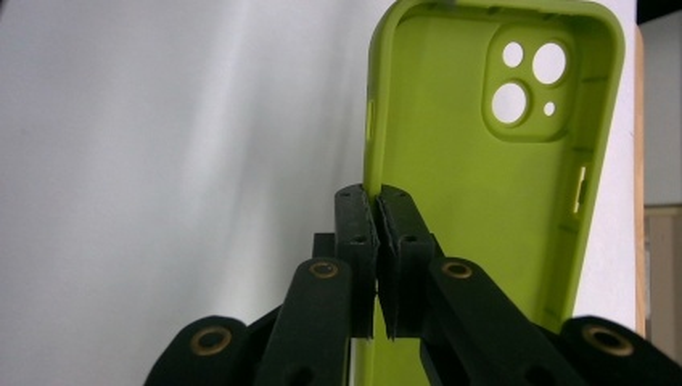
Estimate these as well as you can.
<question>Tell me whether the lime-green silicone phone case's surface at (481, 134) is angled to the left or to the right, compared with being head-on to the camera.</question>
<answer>Right</answer>
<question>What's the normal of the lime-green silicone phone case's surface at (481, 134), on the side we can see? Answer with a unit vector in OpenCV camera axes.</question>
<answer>(0.15, 0.21, -0.96)</answer>
